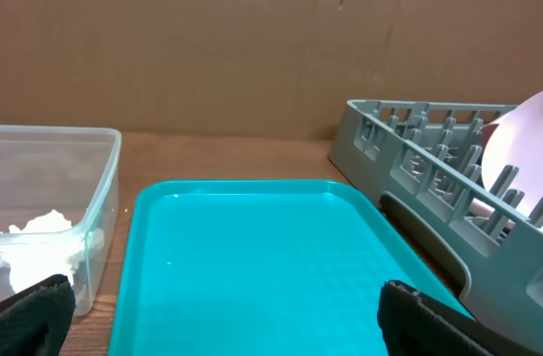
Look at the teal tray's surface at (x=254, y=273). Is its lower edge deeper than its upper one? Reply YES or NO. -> NO
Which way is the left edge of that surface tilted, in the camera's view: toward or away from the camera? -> toward
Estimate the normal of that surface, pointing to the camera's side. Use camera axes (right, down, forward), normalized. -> (0.14, -0.86, -0.49)
